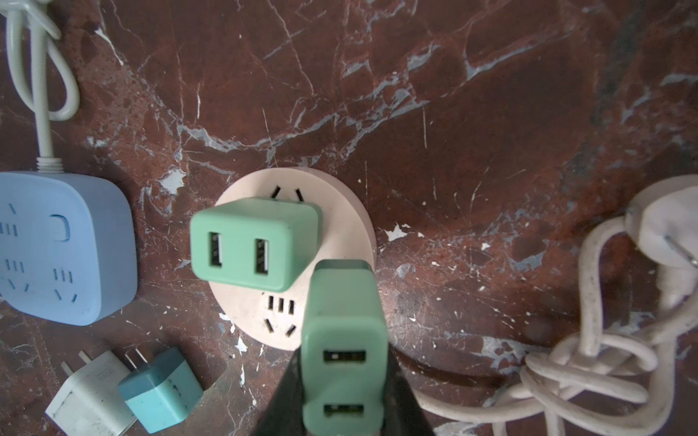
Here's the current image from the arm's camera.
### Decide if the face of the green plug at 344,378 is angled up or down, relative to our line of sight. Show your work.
Normal (right, down, forward): x=0.02, y=0.21, z=-0.98
Result: Down.

